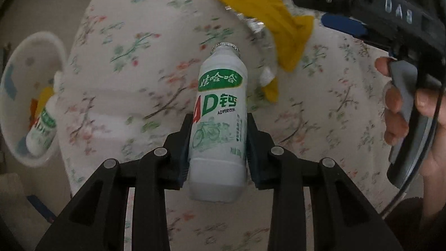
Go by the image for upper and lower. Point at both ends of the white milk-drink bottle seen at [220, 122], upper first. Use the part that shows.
[224, 42] and [216, 201]
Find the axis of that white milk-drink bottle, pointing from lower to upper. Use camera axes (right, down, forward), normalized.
x=0.04, y=-0.94, z=0.34
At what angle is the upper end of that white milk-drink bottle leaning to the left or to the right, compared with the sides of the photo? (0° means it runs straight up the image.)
3 deg right.
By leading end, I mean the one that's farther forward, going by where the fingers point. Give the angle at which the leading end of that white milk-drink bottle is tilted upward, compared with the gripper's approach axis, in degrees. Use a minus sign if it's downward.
38
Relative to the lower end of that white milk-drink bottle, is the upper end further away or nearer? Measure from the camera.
Further away.
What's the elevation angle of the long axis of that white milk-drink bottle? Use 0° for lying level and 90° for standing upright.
16 deg.
